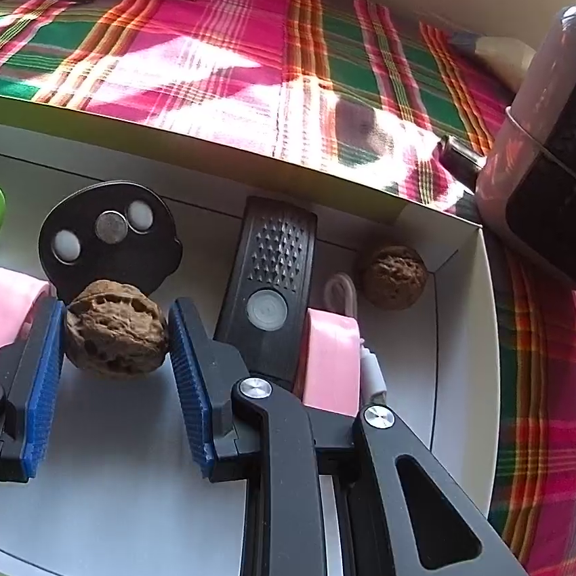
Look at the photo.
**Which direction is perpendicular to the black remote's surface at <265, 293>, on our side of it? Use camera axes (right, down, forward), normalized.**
[0.31, -0.44, -0.84]

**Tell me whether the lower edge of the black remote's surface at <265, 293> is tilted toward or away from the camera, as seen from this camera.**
Toward the camera

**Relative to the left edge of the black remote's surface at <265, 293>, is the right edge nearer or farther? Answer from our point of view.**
Farther

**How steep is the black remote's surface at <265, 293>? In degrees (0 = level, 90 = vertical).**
2°

